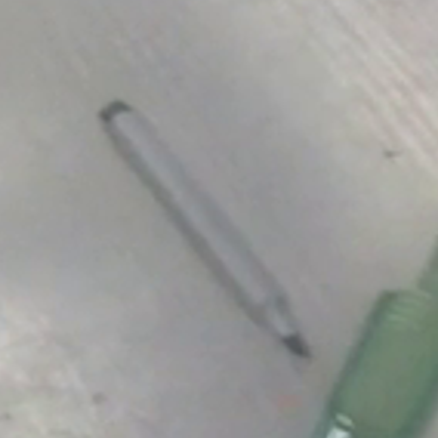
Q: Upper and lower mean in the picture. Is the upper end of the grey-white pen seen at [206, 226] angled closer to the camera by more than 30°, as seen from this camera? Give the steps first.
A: Ends: upper [109, 103]; lower [307, 356]
Axis, lower to upper (right, down, forward): x=-0.57, y=-0.78, z=0.26
Result: No.
